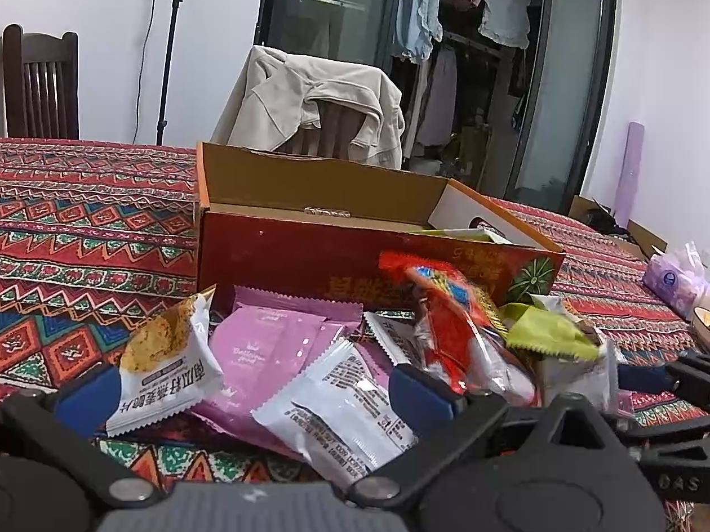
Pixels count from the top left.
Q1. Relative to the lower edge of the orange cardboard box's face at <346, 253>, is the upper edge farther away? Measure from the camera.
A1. no

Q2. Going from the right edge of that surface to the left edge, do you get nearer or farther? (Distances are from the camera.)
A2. nearer

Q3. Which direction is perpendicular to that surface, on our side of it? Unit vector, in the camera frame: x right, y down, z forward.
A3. x=0.32, y=0.52, z=-0.79

